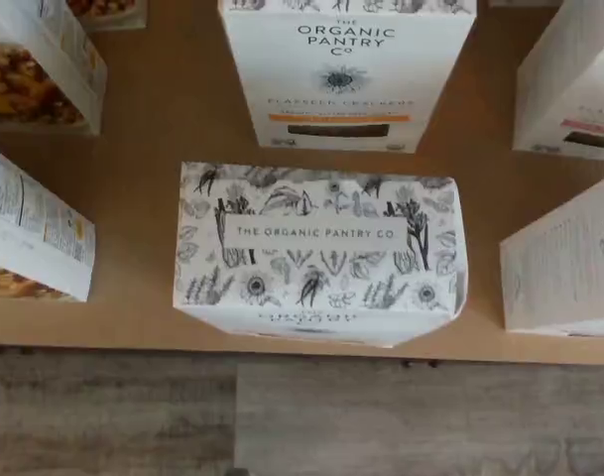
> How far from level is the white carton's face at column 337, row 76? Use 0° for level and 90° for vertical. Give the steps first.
Normal (right, down, forward): [-0.03, 0.97, -0.22]
Up: [0.01, -0.22, -0.97]
Result: 90 degrees
